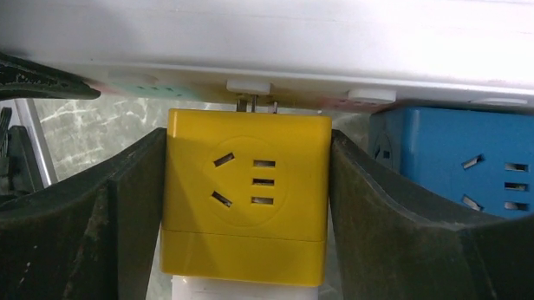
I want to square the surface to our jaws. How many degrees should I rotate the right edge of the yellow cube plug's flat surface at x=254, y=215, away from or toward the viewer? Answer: Turn it 4 degrees away from the viewer.
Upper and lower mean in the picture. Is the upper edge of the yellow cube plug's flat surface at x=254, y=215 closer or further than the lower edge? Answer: Closer.
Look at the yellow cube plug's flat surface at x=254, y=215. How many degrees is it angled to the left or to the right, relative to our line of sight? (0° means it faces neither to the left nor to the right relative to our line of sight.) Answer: 6 degrees to the left.
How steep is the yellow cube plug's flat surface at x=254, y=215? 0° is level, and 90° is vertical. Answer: 24 degrees.
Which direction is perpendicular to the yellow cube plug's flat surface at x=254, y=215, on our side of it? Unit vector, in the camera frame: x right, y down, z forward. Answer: x=-0.07, y=0.09, z=-0.99
